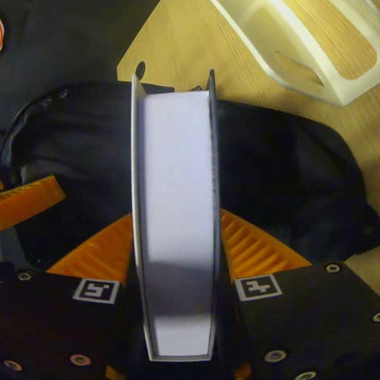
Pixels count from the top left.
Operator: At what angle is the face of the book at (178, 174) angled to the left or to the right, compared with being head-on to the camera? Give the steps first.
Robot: Normal (right, down, forward): x=-0.04, y=0.09, z=-0.99
Result: 5 degrees to the left.
